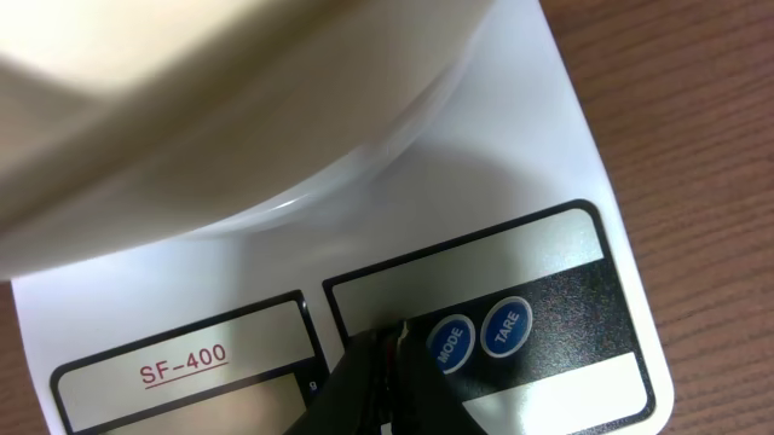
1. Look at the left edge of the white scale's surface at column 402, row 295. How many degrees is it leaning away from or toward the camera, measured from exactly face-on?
0 deg
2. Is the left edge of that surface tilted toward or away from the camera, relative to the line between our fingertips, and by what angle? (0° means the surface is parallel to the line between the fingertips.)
away by 2 deg
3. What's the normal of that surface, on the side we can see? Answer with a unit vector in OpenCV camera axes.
[-0.04, -0.01, -1.00]
